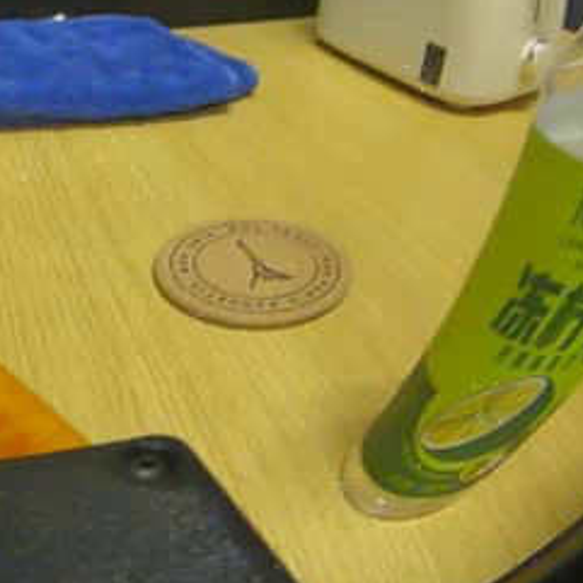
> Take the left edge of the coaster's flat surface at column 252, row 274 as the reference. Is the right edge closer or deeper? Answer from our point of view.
deeper
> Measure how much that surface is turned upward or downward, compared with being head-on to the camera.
53 degrees upward
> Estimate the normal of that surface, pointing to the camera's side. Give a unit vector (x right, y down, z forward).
(0.19, -0.77, -0.61)
